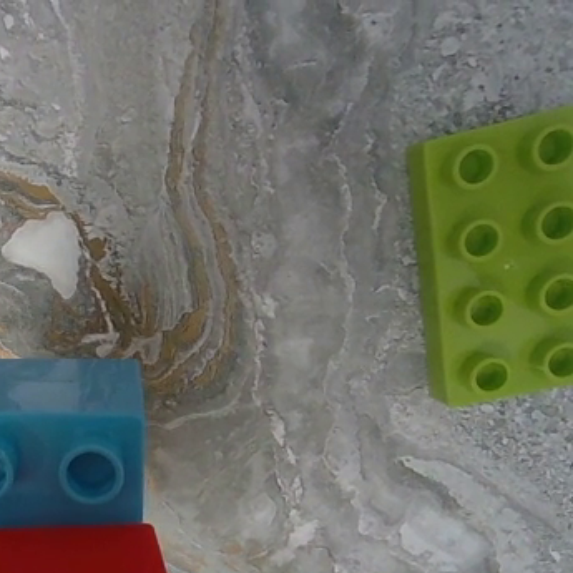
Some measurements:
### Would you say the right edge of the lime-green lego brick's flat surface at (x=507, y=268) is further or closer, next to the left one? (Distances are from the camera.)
further

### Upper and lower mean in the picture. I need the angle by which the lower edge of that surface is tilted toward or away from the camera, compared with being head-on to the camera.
6° away

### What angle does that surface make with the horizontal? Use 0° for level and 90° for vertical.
3°

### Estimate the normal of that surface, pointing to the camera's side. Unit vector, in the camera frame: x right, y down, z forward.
(0.21, 0.09, -0.97)

